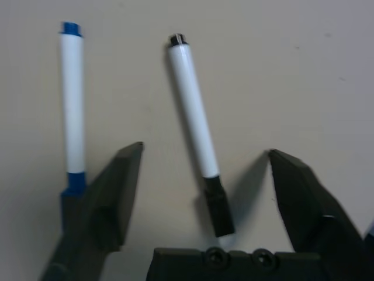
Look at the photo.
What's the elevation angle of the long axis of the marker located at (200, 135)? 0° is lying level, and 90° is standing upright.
2 degrees.
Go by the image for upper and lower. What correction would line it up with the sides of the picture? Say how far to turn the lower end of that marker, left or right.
Turn it left by 14 degrees.
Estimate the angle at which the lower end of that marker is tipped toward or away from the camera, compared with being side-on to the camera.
Away by 11 degrees.
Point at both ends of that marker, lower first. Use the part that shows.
(225, 235) and (175, 34)
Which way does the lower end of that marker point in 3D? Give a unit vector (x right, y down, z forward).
[0.25, 0.95, 0.17]
